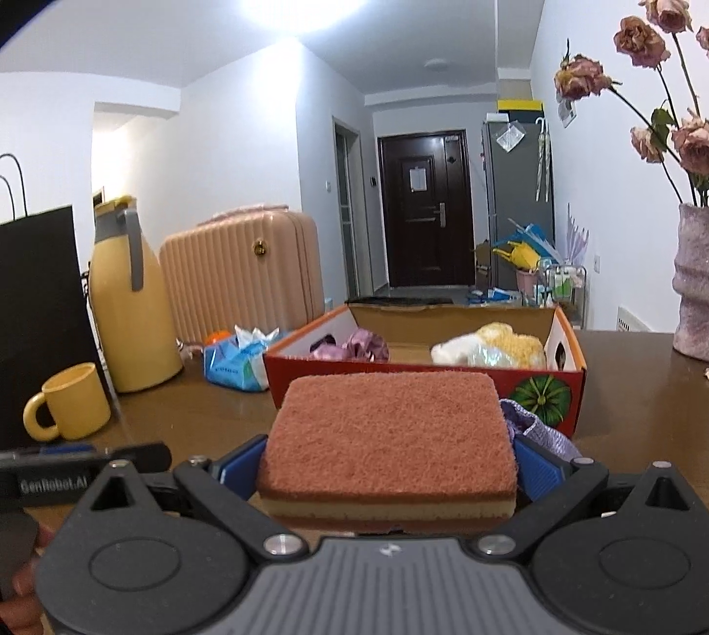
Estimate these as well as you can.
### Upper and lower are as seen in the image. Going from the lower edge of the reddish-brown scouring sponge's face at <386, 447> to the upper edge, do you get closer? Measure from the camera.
Nope.

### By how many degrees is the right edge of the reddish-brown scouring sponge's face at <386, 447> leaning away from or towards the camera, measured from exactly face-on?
Towards by 3°.

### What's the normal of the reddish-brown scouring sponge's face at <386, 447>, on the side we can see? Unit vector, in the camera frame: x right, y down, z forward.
(-0.08, -0.87, -0.49)

